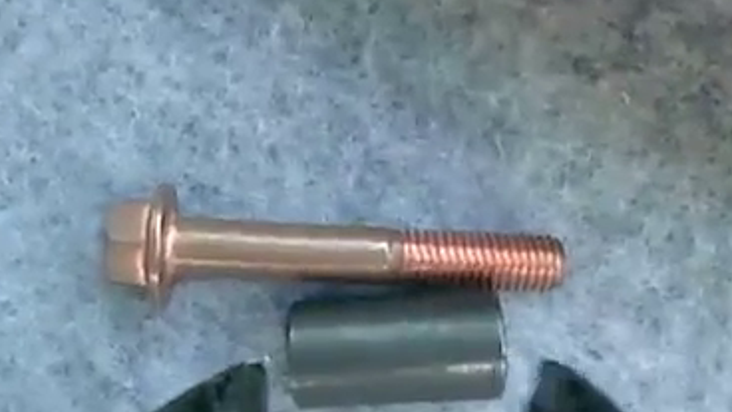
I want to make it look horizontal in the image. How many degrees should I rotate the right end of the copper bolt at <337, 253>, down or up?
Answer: Turn it up by 2 deg.
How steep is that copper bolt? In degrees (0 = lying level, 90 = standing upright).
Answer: 3 deg.
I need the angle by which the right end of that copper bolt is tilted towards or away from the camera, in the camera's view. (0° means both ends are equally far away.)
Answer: Towards the camera by 2 deg.
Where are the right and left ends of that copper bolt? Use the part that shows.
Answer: <566, 263> and <102, 242>
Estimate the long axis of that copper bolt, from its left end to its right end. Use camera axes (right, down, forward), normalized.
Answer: x=1.00, y=0.04, z=0.00
